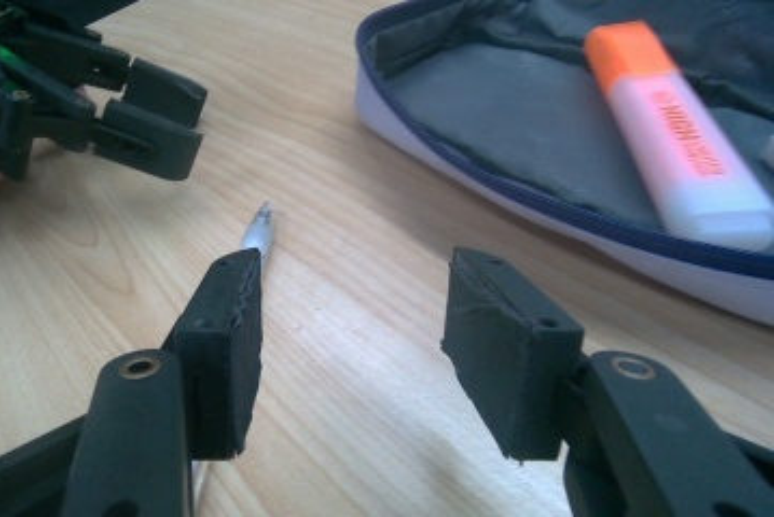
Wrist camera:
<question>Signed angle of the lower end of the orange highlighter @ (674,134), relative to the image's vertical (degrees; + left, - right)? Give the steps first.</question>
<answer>Ends: lower (739,255); upper (611,17)
Result: -28</answer>
